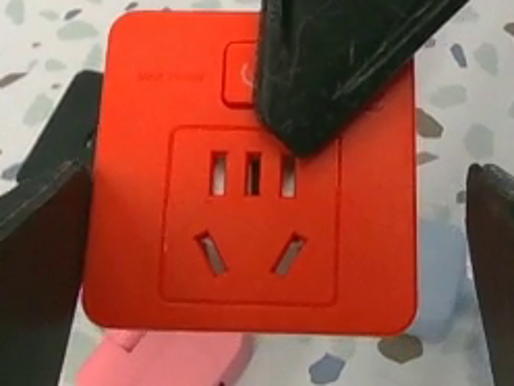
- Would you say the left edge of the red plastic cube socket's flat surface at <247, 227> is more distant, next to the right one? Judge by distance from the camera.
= yes
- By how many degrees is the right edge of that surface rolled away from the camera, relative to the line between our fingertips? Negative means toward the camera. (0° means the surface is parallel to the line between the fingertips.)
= -4
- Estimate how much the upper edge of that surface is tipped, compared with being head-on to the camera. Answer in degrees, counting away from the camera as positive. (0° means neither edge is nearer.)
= 4
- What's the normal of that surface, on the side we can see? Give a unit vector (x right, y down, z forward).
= [-0.13, -0.11, -0.99]
